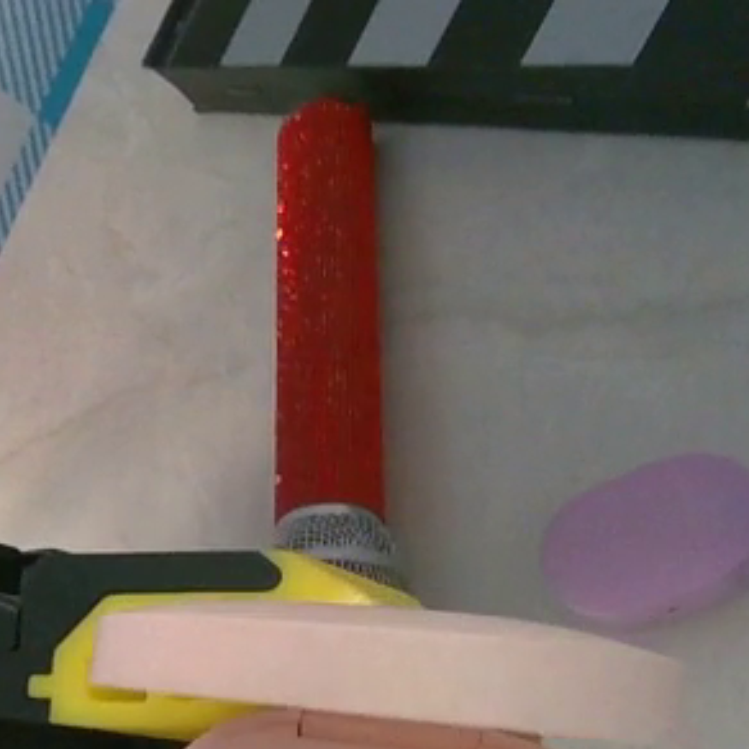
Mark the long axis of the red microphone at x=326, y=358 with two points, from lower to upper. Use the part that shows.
x=329, y=590 and x=322, y=101

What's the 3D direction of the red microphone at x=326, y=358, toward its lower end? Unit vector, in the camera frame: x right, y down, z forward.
x=0.05, y=0.84, z=-0.55

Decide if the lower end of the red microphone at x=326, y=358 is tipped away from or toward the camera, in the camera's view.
Toward the camera.

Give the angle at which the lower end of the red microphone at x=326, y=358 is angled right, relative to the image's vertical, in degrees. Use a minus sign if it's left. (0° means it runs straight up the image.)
1

